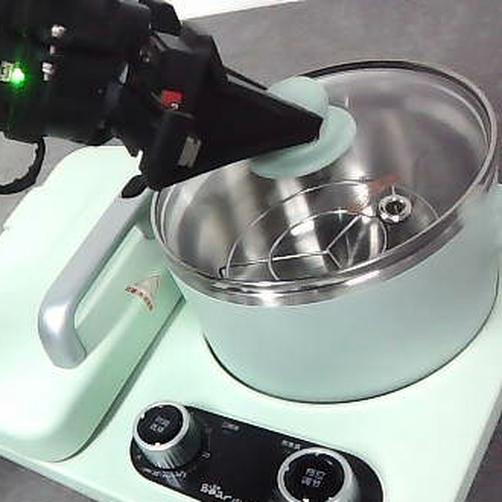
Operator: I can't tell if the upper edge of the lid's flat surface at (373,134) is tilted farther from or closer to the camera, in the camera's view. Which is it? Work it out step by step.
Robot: Normal (right, down, forward): (-0.31, -0.43, -0.84)
Result: farther
